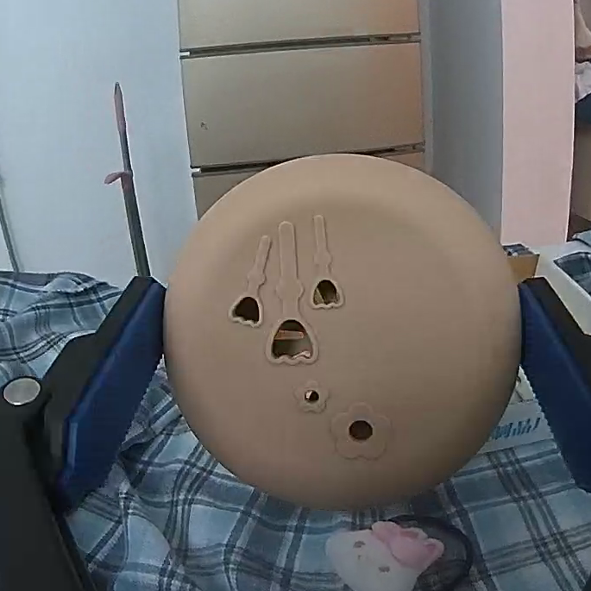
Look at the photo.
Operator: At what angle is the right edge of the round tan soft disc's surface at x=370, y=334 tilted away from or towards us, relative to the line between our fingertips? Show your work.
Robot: Normal (right, down, forward): [-0.14, -0.04, -0.99]
Line between the fingertips: [1.00, 0.01, -0.07]
Result: 4 deg towards us
